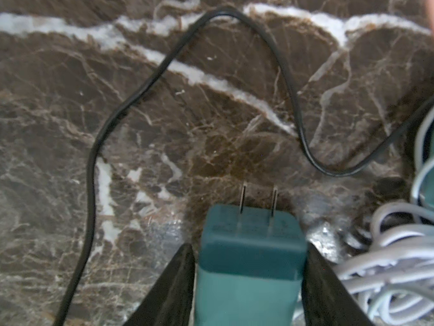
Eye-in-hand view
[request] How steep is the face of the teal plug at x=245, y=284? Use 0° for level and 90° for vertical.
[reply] 2 degrees
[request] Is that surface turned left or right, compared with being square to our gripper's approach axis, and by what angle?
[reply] Right by 2 degrees
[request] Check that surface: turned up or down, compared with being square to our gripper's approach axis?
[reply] Up
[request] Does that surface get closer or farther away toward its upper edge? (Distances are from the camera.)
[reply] Closer
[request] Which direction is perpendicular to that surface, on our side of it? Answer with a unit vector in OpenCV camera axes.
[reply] x=-0.09, y=0.23, z=-0.97
